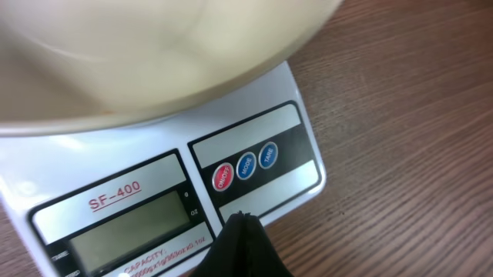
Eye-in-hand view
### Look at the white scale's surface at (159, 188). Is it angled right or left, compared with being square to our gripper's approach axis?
Right

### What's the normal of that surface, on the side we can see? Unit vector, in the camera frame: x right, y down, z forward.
(0.35, 0.02, -0.94)

